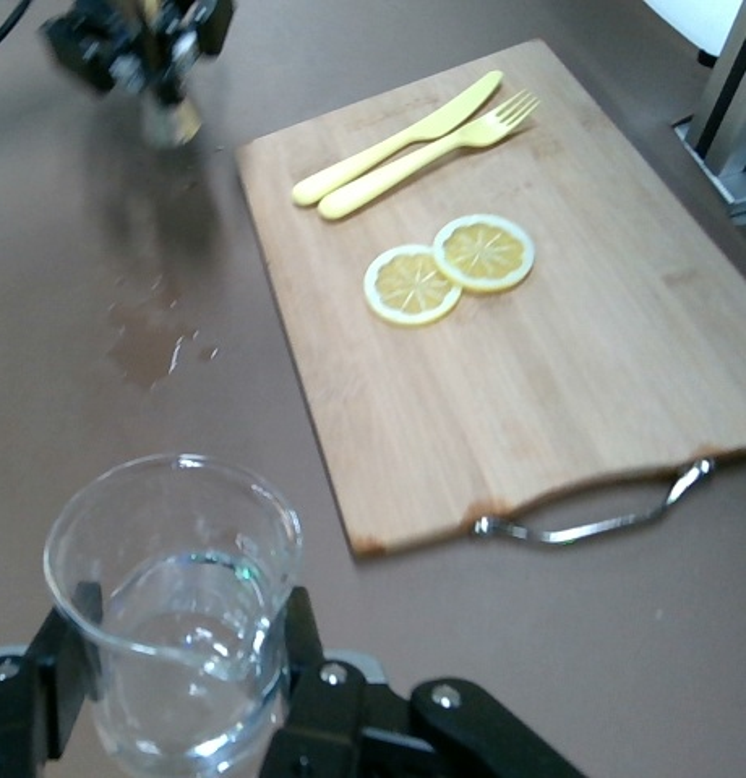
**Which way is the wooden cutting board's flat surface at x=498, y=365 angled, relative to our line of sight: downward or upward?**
Up.

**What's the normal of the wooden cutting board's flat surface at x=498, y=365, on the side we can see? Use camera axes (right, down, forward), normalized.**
(-0.07, -0.46, -0.89)

